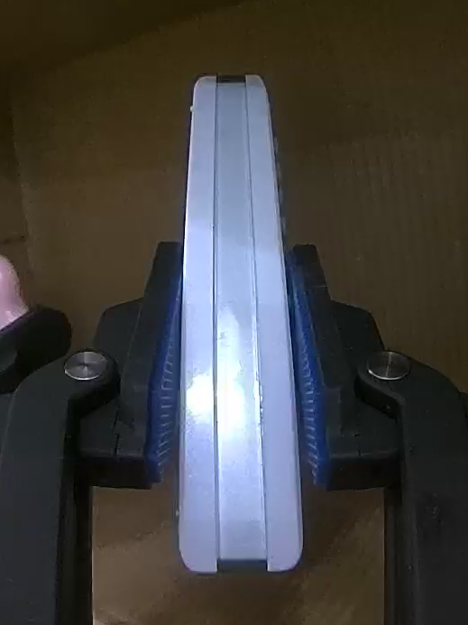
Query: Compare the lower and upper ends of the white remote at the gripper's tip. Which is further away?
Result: The upper end.
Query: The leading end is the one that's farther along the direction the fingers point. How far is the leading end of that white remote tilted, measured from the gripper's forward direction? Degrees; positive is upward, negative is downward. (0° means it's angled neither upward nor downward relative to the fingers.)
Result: 31
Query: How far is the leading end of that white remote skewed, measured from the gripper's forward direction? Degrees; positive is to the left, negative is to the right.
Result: 2
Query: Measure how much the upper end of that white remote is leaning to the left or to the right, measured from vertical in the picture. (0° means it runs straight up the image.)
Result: 2 deg to the left.
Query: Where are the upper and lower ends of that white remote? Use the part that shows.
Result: x=227, y=75 and x=245, y=573
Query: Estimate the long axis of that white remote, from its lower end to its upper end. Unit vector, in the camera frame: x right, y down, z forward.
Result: x=-0.03, y=-0.91, z=0.42
